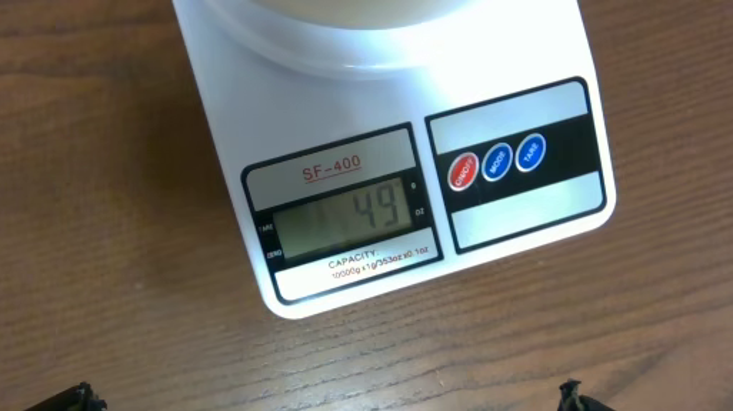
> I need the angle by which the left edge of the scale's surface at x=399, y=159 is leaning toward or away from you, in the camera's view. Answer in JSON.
{"direction": "toward", "degrees": 15}
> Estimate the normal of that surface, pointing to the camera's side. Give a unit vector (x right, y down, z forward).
(0.19, 0.00, -0.98)
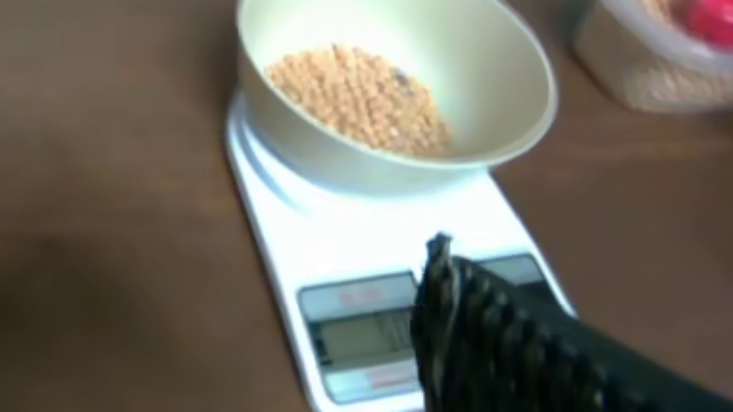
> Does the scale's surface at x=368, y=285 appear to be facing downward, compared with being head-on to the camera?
no
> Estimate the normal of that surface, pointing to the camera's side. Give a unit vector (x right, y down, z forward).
(0.39, -0.43, -0.81)
